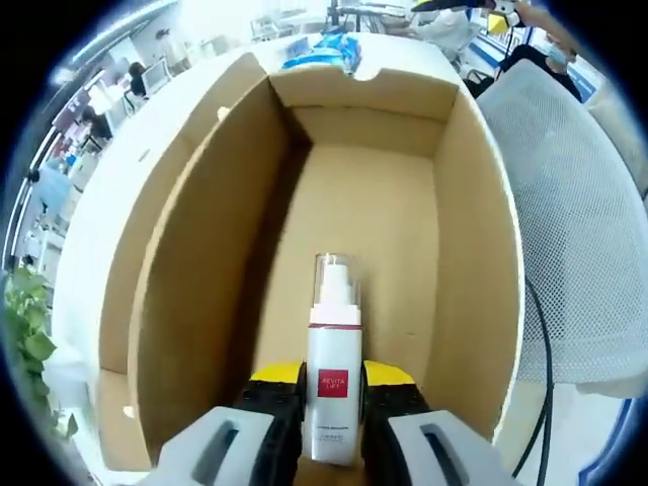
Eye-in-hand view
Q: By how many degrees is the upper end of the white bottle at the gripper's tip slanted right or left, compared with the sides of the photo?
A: Right by 1°.
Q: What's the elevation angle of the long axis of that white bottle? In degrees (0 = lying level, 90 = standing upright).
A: 9°.
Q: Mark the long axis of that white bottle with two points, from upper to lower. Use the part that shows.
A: (334, 253) and (332, 465)
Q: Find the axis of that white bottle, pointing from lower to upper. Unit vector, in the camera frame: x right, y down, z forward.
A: (0.03, -0.86, 0.51)
